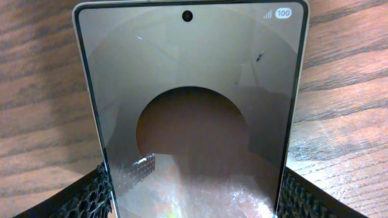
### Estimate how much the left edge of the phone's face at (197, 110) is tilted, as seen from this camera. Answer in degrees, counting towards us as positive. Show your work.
Normal (right, down, forward): [-0.02, 0.33, -0.94]
Result: 0

